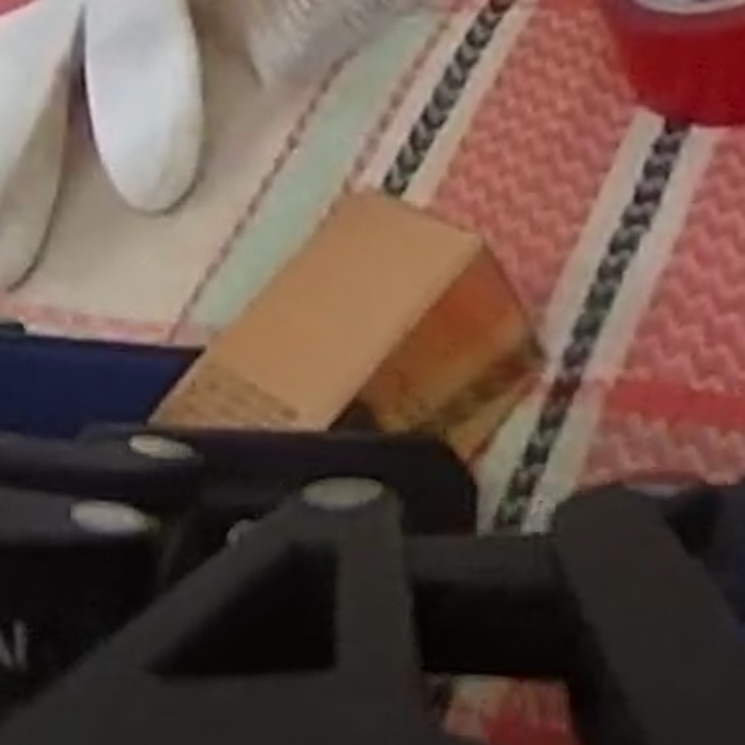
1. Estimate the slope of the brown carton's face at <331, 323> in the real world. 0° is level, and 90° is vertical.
4 degrees
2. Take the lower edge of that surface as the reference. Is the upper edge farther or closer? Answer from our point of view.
farther
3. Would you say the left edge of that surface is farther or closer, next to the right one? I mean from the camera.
farther
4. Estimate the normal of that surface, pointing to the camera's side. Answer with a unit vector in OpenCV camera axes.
x=-0.43, y=-0.61, z=-0.67
